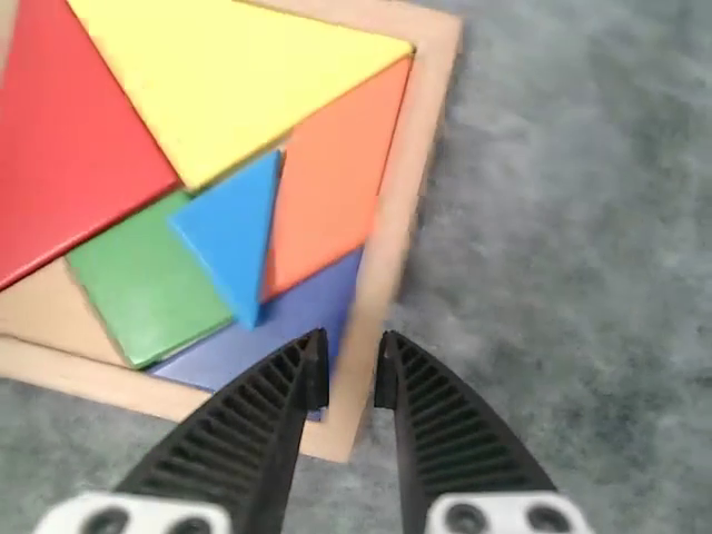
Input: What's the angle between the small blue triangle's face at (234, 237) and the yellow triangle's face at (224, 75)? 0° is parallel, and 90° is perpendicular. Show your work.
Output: Normal (right, down, forward): x=0.00, y=0.01, z=-1.00
Other normal: x=0.02, y=0.09, z=-1.00
Result: 4°.
